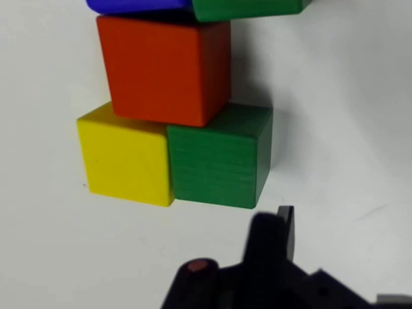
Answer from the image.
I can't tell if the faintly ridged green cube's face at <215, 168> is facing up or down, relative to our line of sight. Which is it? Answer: down
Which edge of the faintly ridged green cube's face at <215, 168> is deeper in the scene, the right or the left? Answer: the left edge
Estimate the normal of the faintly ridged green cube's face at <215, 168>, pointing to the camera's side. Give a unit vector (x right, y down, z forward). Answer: (-0.33, 0.46, -0.82)
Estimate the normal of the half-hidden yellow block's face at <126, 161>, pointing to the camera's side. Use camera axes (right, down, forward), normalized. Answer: (-0.33, 0.45, -0.83)
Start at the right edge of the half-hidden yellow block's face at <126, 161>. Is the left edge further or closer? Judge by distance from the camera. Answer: further
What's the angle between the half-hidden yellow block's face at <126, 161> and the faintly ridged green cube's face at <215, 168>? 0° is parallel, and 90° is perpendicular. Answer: 1°
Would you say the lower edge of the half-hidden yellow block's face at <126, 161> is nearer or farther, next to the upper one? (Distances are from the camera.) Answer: farther
